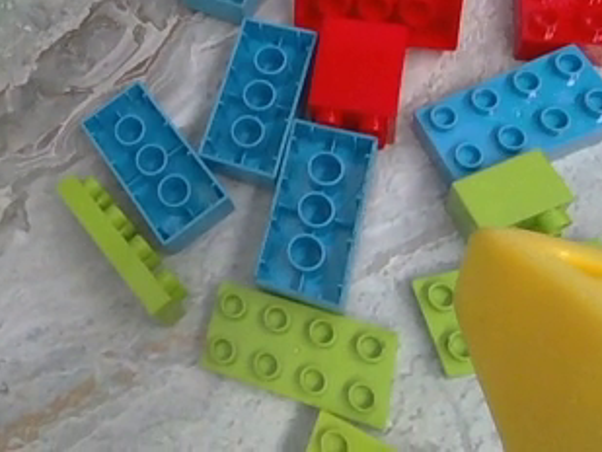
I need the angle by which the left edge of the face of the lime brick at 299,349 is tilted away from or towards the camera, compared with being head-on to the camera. away from the camera by 6 degrees
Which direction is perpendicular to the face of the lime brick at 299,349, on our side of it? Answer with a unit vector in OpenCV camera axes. (-0.10, -0.21, -0.97)
